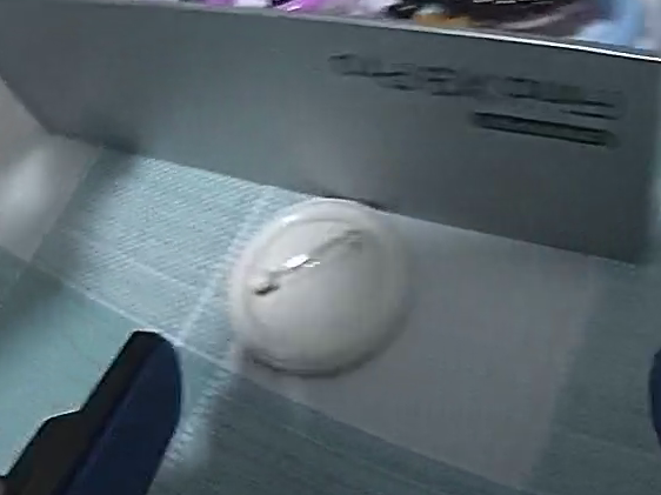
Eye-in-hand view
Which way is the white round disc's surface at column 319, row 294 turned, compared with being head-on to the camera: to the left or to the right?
left
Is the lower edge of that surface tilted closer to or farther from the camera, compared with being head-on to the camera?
closer
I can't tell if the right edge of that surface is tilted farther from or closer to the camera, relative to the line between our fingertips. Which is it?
closer
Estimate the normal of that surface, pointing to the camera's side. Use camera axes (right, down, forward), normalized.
(-0.27, -0.41, -0.87)
